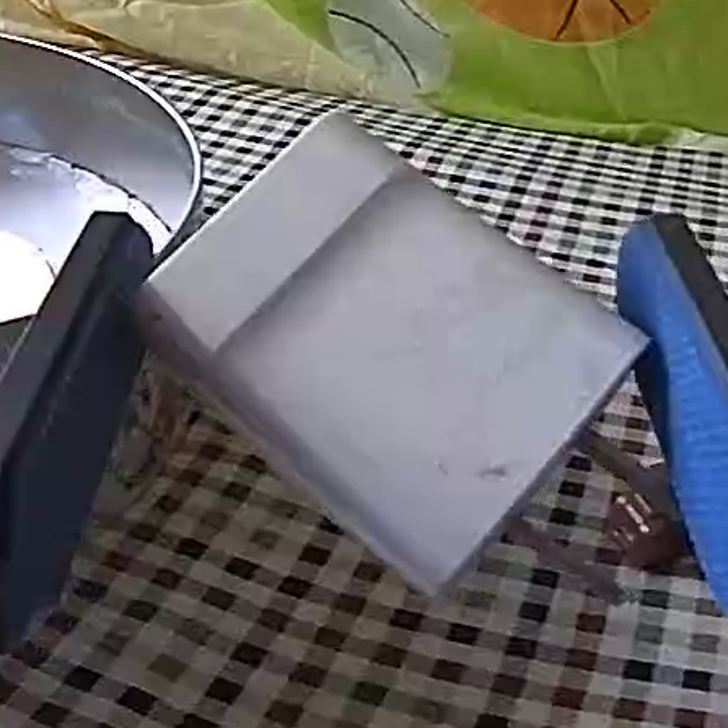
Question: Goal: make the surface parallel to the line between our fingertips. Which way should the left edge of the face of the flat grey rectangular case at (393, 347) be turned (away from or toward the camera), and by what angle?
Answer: turn it toward the camera by 4 deg

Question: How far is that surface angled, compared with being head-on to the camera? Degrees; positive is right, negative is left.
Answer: -3

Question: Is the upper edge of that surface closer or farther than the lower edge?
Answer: farther

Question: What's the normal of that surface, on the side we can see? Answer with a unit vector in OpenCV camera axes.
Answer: x=-0.08, y=-0.24, z=-0.97

